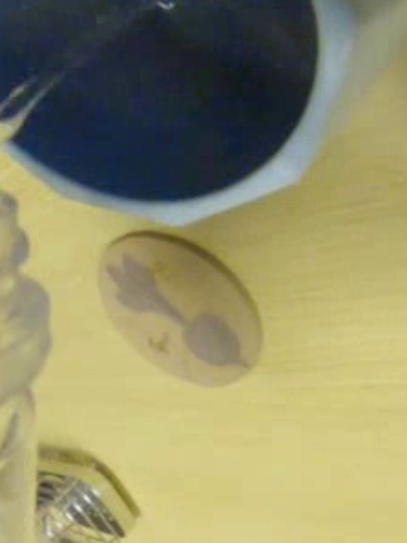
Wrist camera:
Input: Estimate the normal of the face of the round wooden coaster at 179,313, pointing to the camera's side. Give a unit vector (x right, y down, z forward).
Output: x=-0.50, y=0.44, z=-0.75
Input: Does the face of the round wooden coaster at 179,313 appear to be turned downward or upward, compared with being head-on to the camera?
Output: downward
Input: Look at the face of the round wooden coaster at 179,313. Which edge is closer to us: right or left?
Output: the right edge
